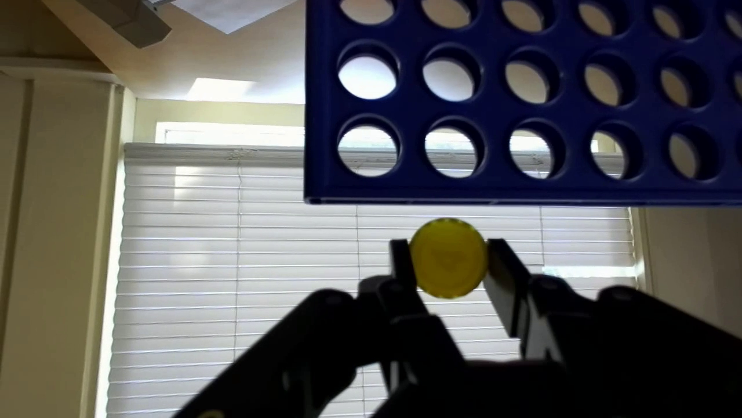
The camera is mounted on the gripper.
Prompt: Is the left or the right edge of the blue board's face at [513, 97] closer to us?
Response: left

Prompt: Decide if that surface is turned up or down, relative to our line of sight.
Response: up

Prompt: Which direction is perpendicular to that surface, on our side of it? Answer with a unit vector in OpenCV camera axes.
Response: x=0.12, y=-0.14, z=-0.98

